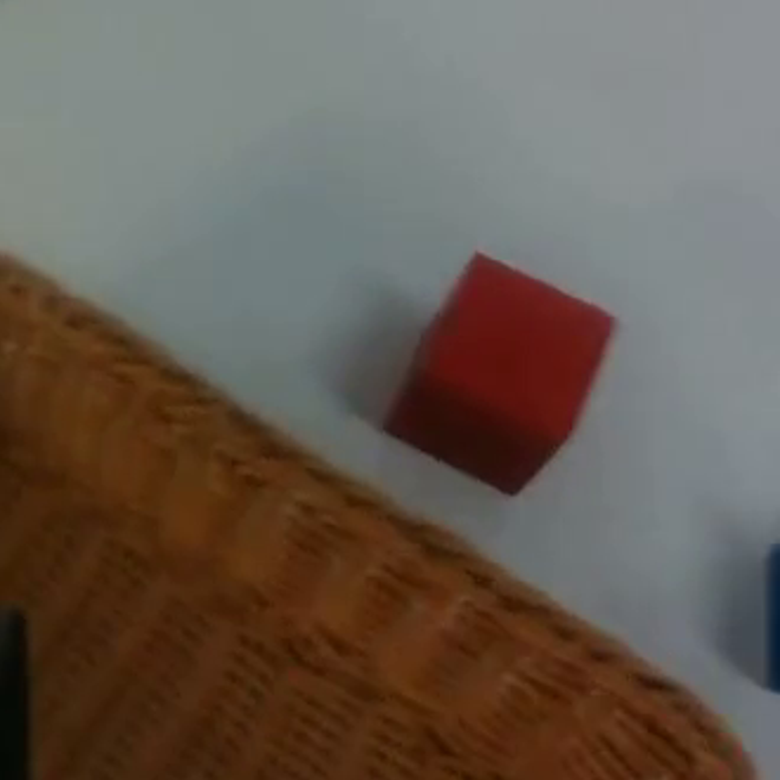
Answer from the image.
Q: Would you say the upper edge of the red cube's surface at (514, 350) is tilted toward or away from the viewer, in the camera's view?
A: away from the viewer
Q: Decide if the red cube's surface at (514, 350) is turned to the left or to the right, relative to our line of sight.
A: to the right
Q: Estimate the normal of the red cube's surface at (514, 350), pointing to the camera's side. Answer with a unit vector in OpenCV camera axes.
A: x=0.23, y=-0.44, z=-0.86
